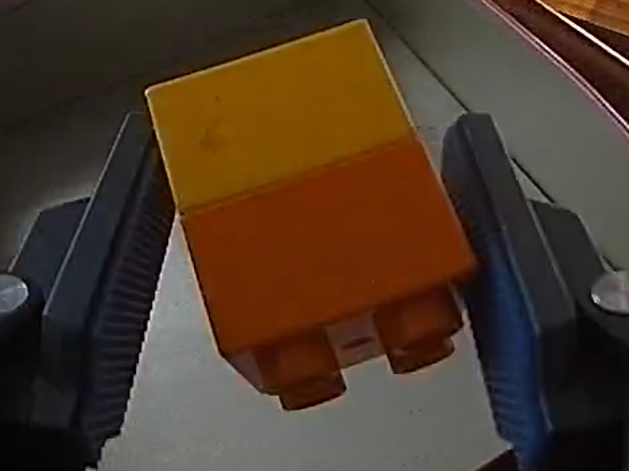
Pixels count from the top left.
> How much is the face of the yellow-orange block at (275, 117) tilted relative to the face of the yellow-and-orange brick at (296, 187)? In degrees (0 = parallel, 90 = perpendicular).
1 deg
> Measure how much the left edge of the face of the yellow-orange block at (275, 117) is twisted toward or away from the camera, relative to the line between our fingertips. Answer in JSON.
{"direction": "away", "degrees": 7}
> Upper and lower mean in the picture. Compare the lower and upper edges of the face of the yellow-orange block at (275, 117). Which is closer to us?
lower
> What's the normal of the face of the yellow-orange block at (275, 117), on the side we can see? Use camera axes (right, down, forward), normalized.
x=-0.11, y=-0.34, z=-0.93
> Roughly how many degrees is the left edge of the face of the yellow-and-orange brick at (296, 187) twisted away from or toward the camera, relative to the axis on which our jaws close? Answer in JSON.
{"direction": "away", "degrees": 6}
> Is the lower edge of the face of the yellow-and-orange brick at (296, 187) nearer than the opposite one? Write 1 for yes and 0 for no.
1
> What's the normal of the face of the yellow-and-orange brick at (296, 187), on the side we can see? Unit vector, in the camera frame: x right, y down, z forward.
x=-0.10, y=-0.33, z=-0.94
